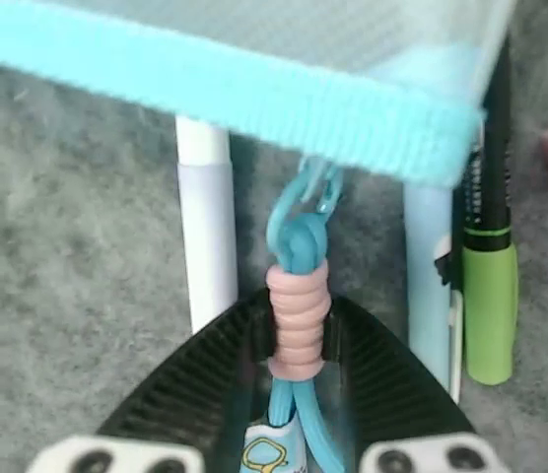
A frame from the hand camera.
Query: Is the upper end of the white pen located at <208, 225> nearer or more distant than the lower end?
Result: Nearer.
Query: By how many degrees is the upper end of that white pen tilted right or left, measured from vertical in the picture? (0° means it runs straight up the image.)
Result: Left by 4°.
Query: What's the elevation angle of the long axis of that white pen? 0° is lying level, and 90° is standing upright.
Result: 1°.
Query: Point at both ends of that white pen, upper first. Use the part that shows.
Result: <200, 117> and <214, 330>
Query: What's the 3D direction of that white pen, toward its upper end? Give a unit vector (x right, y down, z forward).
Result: (-0.01, -0.93, -0.36)
